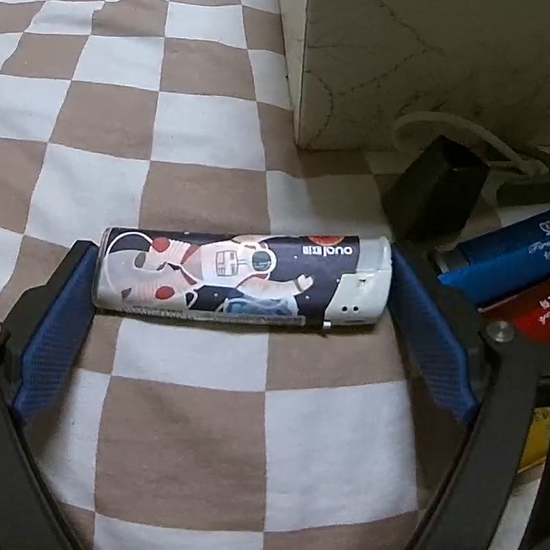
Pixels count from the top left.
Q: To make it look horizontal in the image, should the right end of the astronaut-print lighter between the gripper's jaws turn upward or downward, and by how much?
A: Turn it 3 degrees up.
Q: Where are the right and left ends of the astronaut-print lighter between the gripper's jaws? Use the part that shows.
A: (391,283) and (95,268)
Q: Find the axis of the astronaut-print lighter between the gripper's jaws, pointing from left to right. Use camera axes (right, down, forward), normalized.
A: [1.00, 0.04, 0.02]
